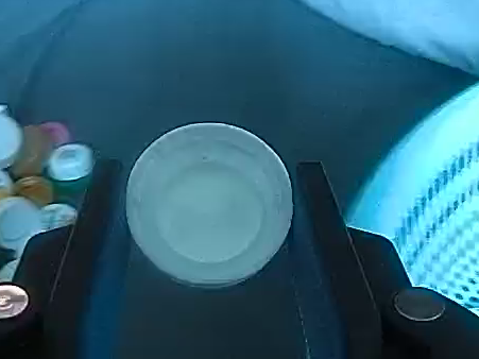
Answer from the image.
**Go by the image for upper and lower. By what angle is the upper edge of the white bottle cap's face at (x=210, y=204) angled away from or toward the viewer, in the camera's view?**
10 deg away

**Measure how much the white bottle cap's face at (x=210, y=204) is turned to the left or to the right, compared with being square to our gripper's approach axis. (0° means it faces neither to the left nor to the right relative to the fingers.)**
7 deg left

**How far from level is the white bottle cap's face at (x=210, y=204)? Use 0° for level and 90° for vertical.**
30 deg

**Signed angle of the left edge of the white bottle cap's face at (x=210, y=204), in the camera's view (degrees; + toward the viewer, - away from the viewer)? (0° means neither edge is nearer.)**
-4

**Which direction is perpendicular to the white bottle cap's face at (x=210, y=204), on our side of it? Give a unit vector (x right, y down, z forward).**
(-0.03, -0.20, -0.98)

